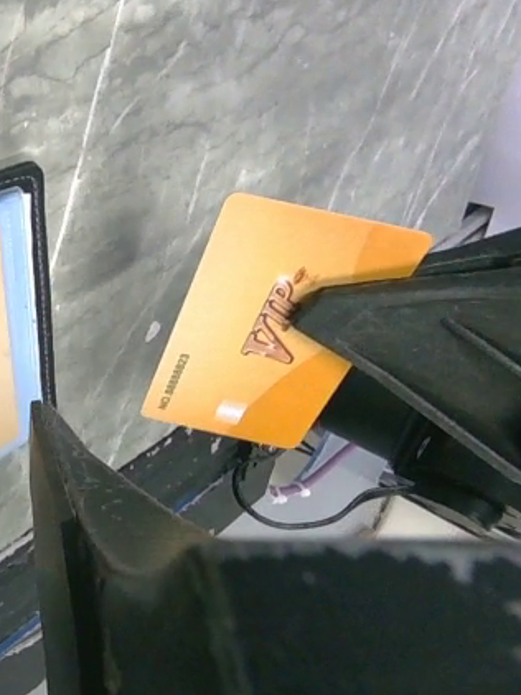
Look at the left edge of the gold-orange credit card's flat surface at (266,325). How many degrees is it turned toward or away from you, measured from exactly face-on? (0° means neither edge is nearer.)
11 deg toward
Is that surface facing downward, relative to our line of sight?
Yes
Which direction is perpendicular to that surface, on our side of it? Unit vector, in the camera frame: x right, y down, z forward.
x=0.15, y=0.59, z=-0.79
